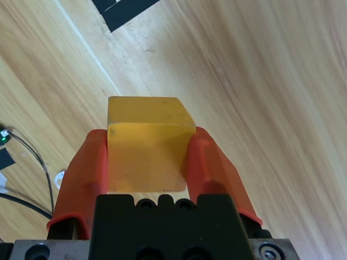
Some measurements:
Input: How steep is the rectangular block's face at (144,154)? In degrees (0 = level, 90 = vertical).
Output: 12°
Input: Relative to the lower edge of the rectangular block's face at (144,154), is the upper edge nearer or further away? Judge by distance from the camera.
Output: nearer
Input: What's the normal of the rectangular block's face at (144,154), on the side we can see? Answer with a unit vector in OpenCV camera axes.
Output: (0.17, 0.50, -0.85)
